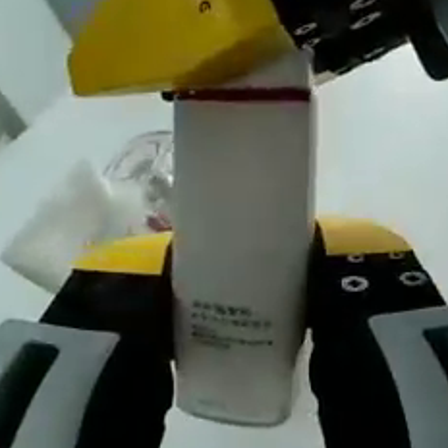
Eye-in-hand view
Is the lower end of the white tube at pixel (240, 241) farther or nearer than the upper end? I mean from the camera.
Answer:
Farther
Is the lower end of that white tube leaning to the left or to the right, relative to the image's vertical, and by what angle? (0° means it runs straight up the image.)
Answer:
Left by 1 degree
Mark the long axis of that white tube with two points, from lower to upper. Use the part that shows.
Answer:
(235, 423) and (242, 53)
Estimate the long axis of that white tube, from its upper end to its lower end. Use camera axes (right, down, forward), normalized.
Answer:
[-0.01, 0.94, 0.35]
